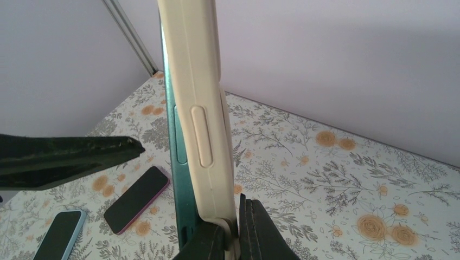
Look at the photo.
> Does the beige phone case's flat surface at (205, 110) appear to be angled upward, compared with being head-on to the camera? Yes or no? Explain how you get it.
Normal (right, down, forward): [0.09, 0.34, -0.94]
Result: no
